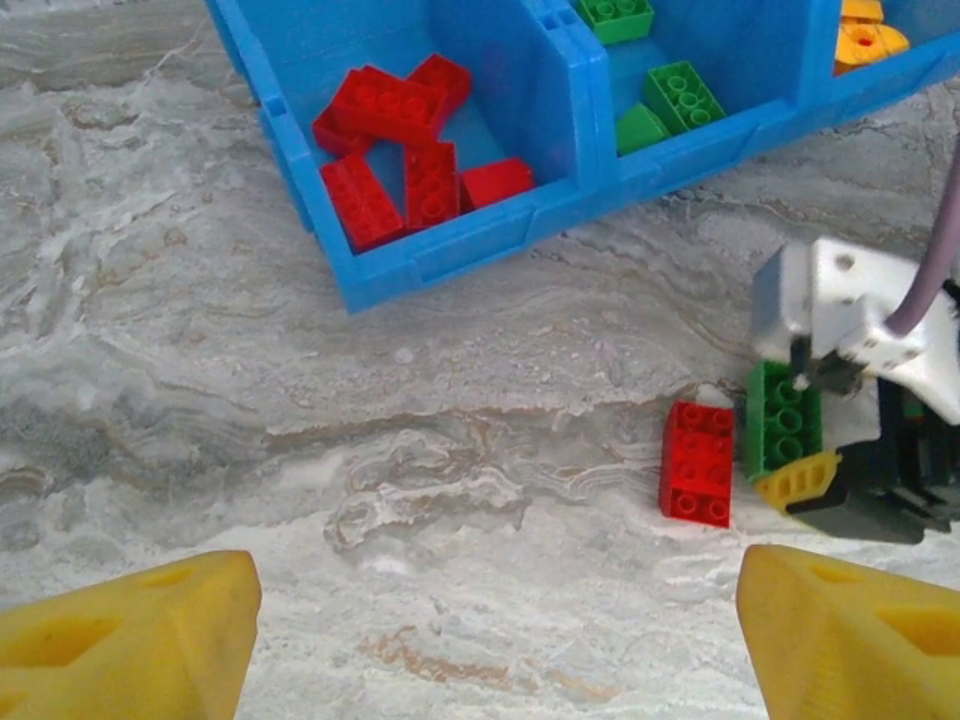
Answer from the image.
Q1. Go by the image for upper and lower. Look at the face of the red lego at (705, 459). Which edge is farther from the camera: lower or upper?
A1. Upper.

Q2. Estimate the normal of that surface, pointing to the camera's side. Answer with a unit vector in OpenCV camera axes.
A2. [0.00, -0.38, -0.93]

